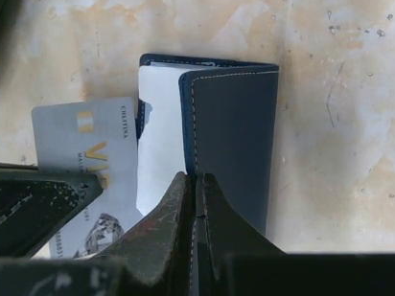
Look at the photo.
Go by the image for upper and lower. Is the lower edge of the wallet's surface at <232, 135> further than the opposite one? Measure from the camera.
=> yes
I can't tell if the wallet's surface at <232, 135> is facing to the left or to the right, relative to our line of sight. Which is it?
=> to the right
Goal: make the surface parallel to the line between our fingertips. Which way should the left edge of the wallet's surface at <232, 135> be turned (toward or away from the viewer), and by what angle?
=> turn it away from the viewer by 53°
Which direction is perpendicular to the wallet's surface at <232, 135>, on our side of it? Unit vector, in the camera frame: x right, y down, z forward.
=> x=0.79, y=0.16, z=-0.59
